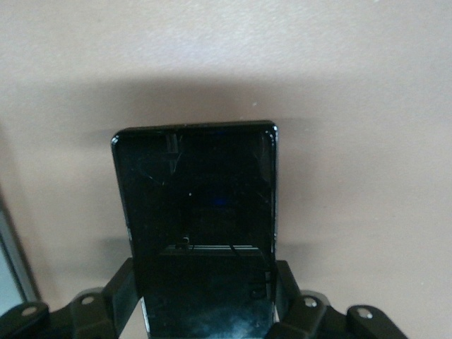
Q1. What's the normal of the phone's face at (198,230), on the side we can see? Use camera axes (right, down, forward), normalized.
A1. [-0.03, 0.28, -0.96]

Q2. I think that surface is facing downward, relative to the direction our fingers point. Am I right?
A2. Yes

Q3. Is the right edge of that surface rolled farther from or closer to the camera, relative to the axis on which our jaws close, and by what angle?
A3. 2 deg closer to the camera

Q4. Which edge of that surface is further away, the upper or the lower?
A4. The lower edge

